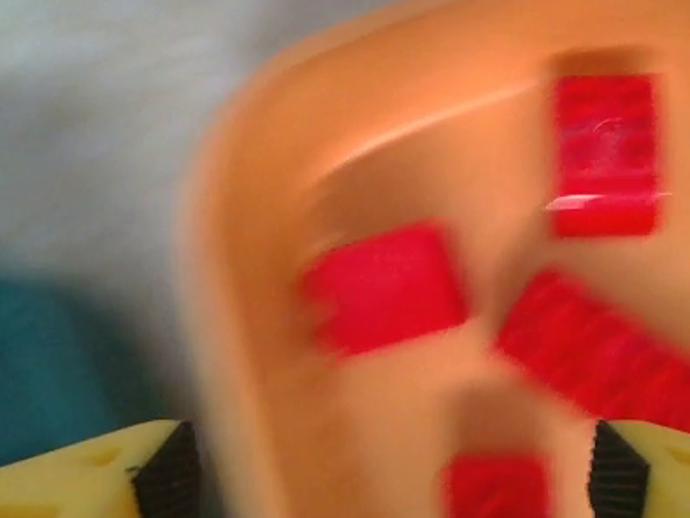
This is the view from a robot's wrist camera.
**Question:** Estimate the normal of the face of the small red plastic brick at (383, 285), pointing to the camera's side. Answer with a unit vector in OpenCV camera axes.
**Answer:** (-0.21, -0.02, -0.98)

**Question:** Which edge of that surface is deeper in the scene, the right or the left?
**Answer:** The left edge

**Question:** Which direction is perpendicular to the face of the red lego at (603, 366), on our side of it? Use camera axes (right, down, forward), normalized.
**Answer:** (-0.24, 0.02, -0.97)

